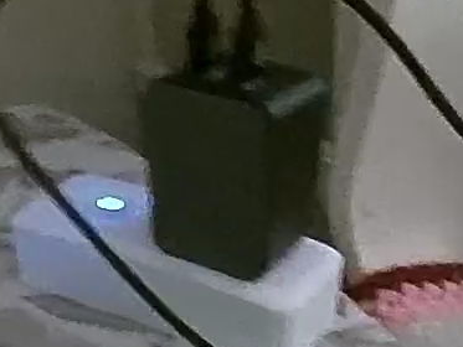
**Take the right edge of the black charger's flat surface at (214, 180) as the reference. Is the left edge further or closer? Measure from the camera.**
further

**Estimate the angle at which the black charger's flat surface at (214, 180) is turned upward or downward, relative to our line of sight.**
28 degrees down

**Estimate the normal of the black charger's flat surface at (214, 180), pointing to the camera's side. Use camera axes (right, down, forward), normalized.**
x=-0.42, y=0.41, z=-0.81

